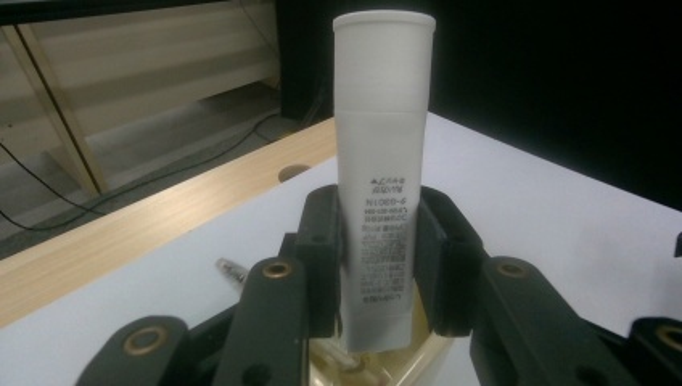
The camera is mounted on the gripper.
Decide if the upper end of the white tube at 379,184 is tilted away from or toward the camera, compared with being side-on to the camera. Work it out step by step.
Ends: upper 384,11; lower 374,353
Axis, lower to upper (right, down, forward): [0.00, -0.96, -0.27]
Result: toward

